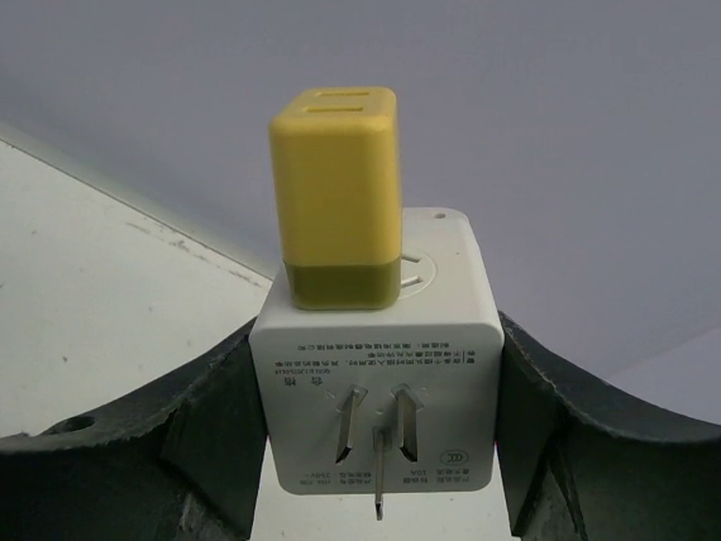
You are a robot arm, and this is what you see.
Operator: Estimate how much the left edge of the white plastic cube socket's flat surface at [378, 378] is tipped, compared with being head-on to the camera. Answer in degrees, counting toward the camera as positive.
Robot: -3
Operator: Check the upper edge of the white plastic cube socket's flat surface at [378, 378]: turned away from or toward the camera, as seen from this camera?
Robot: Toward
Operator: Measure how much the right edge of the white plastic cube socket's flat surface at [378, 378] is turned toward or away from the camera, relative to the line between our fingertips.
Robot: 0 degrees
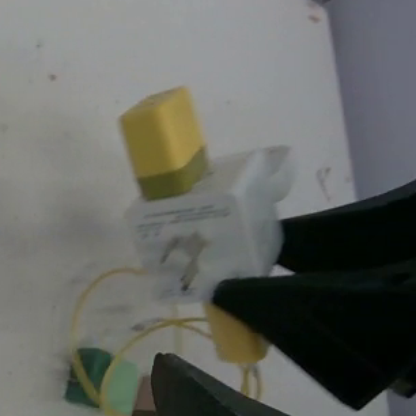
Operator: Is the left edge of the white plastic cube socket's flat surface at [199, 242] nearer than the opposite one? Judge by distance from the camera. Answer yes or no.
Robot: No
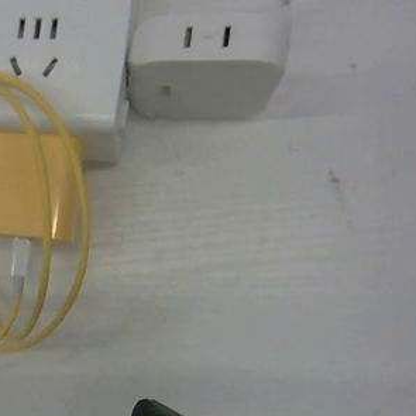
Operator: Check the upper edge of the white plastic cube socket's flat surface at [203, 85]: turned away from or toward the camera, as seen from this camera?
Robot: Toward
